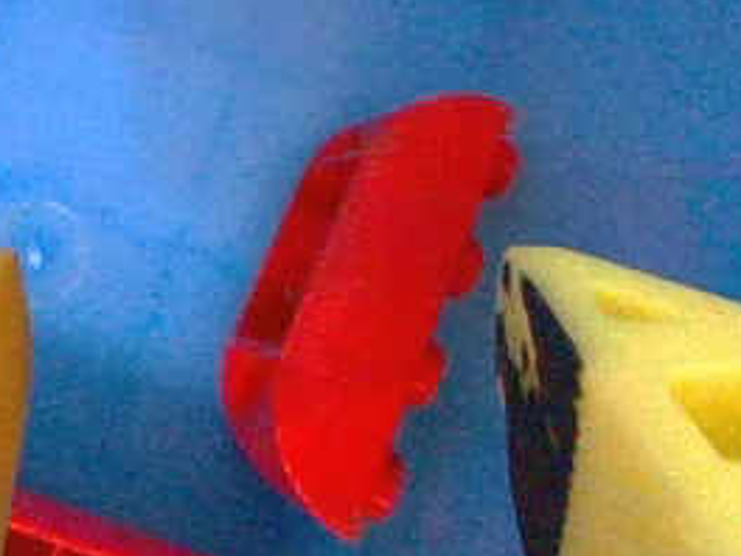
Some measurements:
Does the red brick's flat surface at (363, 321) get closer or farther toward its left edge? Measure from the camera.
Closer.
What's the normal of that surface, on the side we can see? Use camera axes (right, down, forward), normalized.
x=0.32, y=-0.01, z=-0.95
